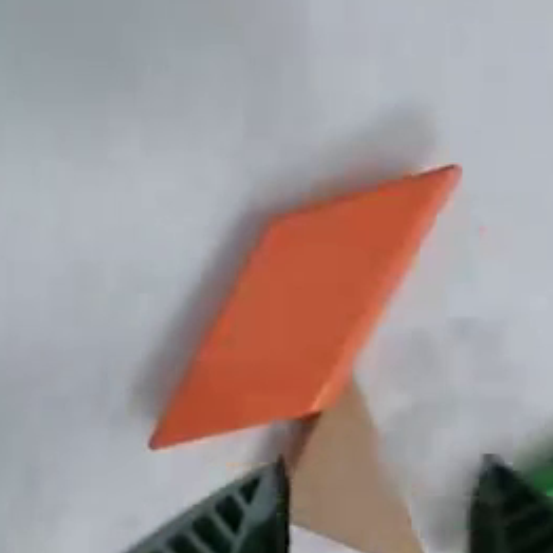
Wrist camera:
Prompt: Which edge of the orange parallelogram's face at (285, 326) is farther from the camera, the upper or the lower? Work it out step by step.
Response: Normal (right, down, forward): [-0.63, -0.35, -0.69]
Result: upper

